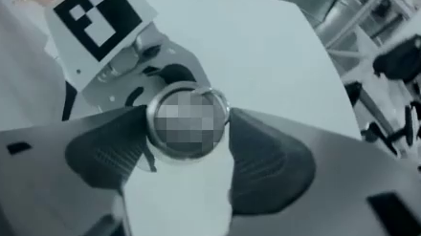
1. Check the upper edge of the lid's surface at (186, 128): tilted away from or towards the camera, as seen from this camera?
towards the camera
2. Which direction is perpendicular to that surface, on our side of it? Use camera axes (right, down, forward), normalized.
x=0.17, y=0.19, z=-0.97
